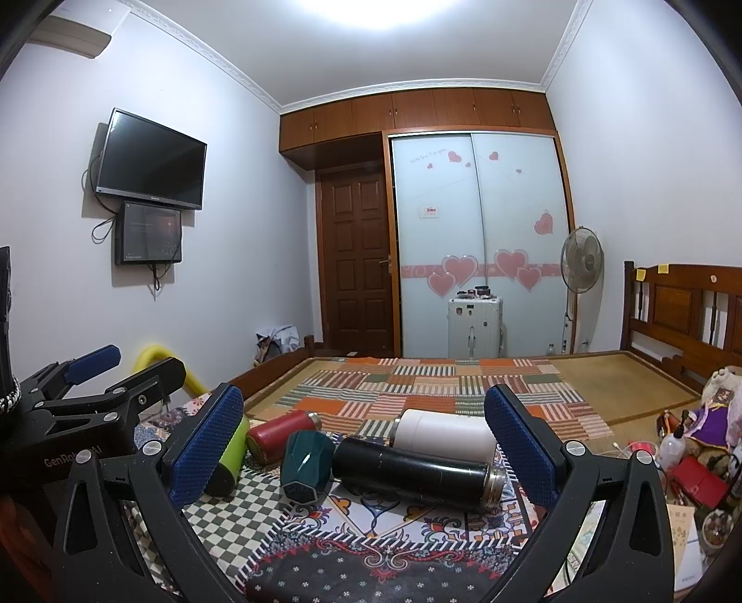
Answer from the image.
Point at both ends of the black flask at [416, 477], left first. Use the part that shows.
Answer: [333, 453] and [501, 493]
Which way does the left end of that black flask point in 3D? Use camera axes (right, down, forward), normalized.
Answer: x=-0.86, y=0.01, z=0.51
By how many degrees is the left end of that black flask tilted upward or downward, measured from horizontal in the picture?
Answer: 13° upward
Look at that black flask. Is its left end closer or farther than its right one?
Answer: Farther
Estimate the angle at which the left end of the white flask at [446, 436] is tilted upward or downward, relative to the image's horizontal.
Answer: 10° upward
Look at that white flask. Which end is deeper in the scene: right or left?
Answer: The left end
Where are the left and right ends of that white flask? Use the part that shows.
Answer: [396, 426] and [497, 443]
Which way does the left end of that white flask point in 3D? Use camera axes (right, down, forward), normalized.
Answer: x=-0.87, y=-0.02, z=0.50
